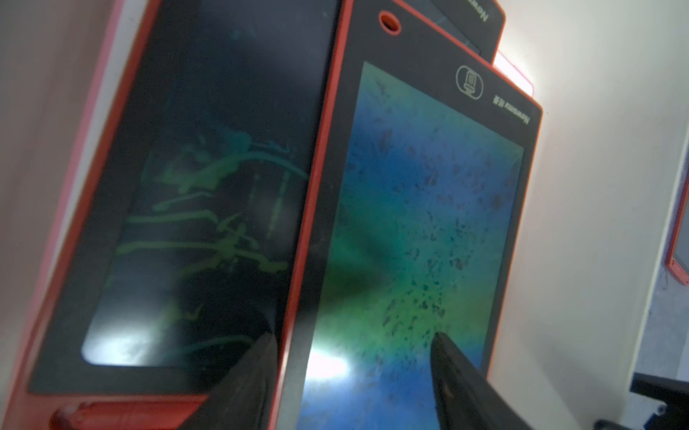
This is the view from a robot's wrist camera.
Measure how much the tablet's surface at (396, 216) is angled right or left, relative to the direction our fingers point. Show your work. Normal (right, down, forward): [0.38, 0.08, -0.92]
Fingers: [0.01, -0.46, 0.89]
Result: 25° right
